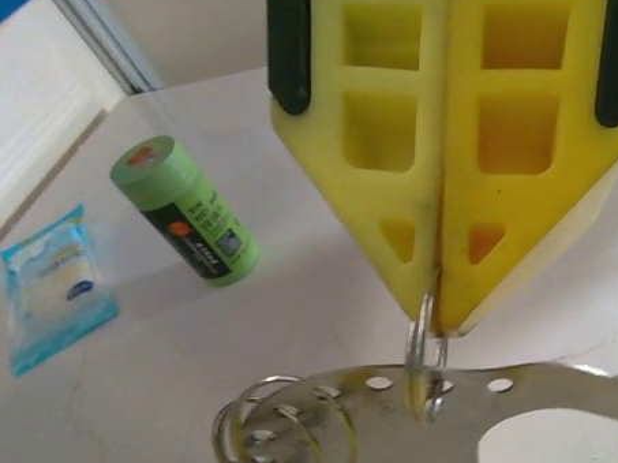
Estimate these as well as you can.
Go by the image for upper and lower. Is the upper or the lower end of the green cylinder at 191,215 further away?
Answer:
Lower
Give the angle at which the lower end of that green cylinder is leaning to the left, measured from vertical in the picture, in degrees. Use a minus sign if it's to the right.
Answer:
-39
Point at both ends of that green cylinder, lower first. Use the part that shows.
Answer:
242,277 and 135,146
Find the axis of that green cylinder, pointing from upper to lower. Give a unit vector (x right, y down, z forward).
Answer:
x=0.42, y=0.71, z=0.57
